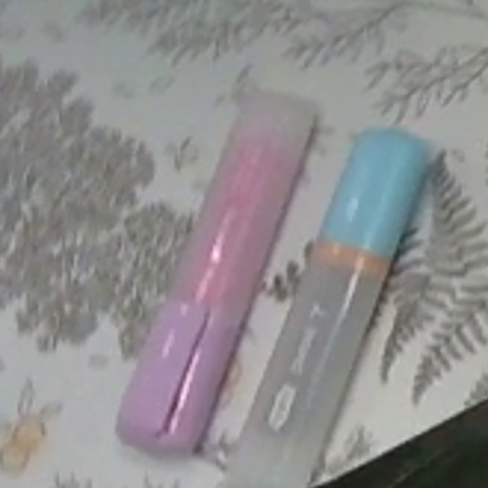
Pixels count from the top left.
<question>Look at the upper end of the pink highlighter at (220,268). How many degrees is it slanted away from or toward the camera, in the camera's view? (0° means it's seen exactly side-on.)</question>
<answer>13 degrees away</answer>
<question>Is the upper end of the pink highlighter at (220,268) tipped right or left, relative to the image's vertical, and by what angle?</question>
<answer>22 degrees right</answer>
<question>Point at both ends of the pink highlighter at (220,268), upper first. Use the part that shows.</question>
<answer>(291,96) and (147,450)</answer>
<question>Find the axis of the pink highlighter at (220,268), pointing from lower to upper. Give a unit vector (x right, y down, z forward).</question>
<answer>x=0.33, y=-0.91, z=0.25</answer>
